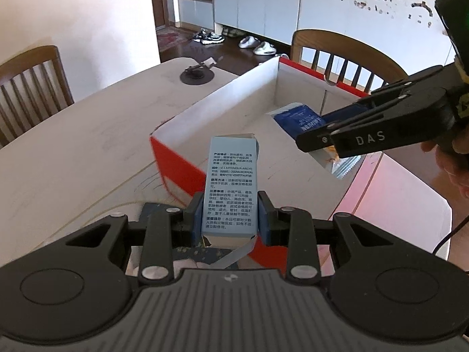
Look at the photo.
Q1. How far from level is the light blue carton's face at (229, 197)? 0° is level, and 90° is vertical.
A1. 8 degrees

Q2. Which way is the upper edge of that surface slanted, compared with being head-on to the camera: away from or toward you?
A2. away from me

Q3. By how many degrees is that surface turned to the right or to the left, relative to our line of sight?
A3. to the left by 3 degrees

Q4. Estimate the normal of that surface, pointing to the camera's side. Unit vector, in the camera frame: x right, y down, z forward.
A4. [-0.03, -0.49, -0.87]

